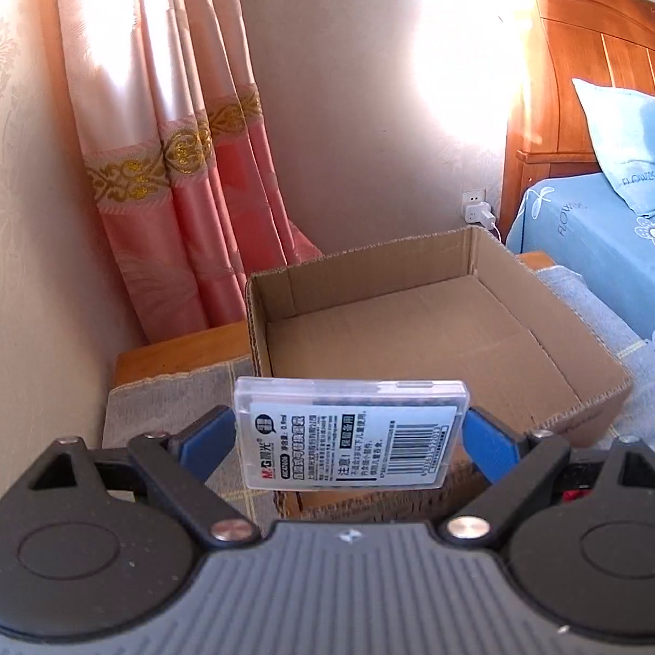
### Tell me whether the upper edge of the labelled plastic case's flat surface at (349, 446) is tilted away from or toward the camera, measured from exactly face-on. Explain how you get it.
Normal (right, down, forward): [0.00, 0.32, -0.95]
Result: Toward

